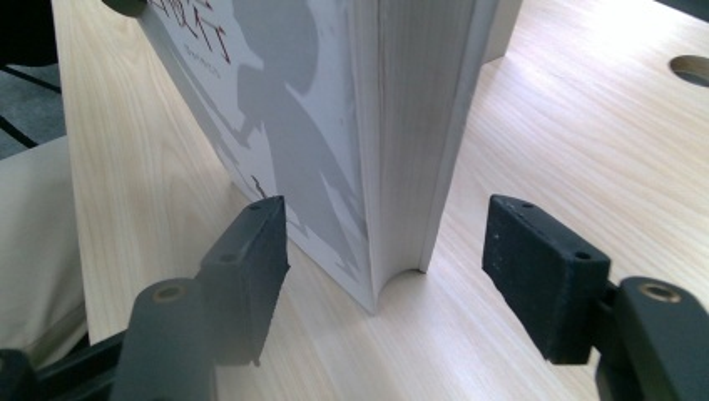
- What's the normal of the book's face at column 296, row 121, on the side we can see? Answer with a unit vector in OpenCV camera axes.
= (-0.69, 0.59, -0.43)
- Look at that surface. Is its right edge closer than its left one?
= Yes
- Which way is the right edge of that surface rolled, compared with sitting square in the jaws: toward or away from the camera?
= Toward the camera
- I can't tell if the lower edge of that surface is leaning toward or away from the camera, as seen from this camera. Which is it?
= Away from the camera
